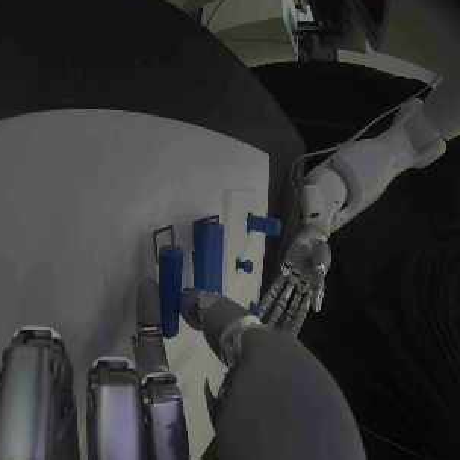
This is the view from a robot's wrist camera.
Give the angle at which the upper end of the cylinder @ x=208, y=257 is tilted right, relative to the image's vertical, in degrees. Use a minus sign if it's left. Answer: 1
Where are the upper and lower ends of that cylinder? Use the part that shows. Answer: x=208, y=221 and x=207, y=292
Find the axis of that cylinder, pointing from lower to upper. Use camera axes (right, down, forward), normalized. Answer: [0.04, -1.00, -0.02]
